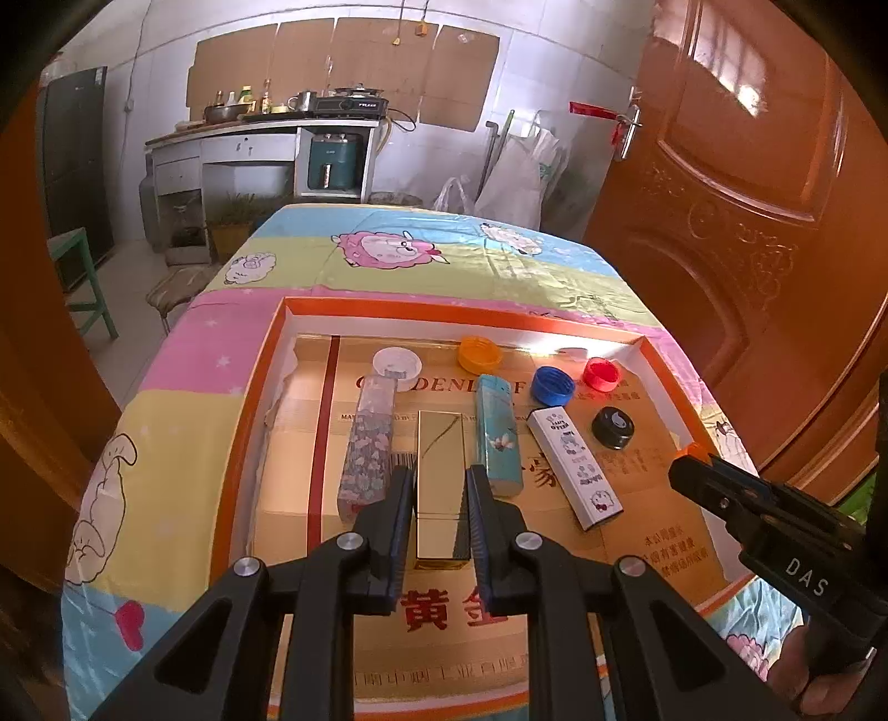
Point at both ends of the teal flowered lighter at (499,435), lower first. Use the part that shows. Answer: (504,497) and (492,372)
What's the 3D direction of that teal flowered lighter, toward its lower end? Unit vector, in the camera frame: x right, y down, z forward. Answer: x=-0.04, y=0.59, z=-0.80
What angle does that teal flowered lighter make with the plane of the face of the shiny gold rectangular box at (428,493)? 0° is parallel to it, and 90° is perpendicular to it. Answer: 7°
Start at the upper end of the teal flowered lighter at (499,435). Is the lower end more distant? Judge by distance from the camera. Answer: no
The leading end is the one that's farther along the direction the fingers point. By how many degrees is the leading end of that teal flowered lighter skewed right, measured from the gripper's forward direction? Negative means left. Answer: 3
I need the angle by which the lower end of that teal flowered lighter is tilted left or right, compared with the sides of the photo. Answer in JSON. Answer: {"direction": "right", "degrees": 6}
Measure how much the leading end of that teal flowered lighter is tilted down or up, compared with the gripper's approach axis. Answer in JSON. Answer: {"direction": "up", "degrees": 26}
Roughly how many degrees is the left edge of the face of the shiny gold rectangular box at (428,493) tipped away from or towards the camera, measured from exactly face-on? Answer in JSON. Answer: {"direction": "towards", "degrees": 5}
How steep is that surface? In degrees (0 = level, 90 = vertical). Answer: 5°
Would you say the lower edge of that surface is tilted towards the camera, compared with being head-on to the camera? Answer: yes
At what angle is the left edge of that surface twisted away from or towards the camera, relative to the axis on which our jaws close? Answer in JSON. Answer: {"direction": "towards", "degrees": 6}
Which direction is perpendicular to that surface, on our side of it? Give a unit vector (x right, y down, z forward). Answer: x=0.12, y=-0.72, z=-0.69
